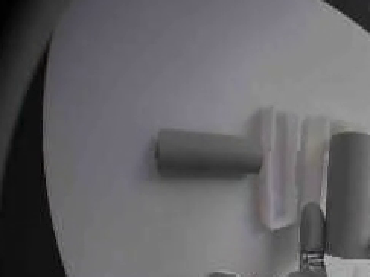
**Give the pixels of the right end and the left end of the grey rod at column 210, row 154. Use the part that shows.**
column 263, row 160 and column 155, row 153

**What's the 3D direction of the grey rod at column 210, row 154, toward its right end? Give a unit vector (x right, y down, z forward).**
[1.00, 0.07, 0.06]

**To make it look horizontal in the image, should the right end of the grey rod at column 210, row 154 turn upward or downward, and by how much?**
Turn it upward by 3 degrees.

